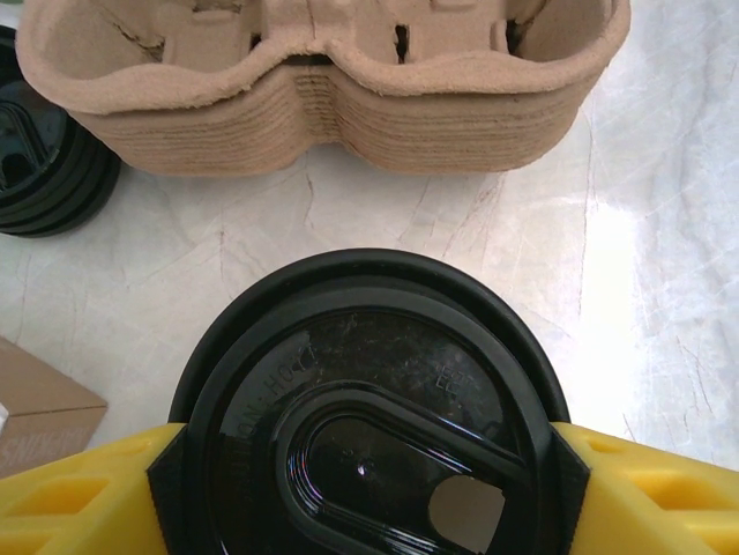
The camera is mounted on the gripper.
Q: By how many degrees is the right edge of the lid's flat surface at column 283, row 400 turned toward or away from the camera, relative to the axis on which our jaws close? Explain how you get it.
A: Normal (right, down, forward): x=-0.01, y=-0.15, z=-0.99
Line between the fingertips: x=1.00, y=-0.01, z=0.01
Result: toward by 1°
